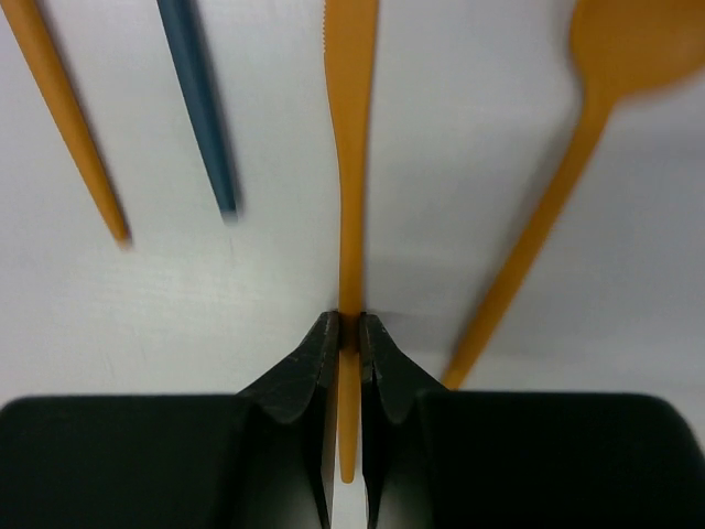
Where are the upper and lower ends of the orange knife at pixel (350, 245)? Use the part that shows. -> (351, 0) and (349, 482)
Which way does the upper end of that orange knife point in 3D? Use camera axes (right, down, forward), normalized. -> [0.00, -0.94, -0.34]
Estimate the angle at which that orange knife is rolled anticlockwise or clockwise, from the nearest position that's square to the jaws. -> clockwise by 1 deg
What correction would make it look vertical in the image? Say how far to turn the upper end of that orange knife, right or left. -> 0 deg
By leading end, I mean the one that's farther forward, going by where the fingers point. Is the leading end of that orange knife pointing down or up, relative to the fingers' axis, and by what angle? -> up by 61 deg
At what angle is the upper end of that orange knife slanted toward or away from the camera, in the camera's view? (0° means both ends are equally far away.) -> toward the camera by 23 deg
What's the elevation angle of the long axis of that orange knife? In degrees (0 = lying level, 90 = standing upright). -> 1 deg
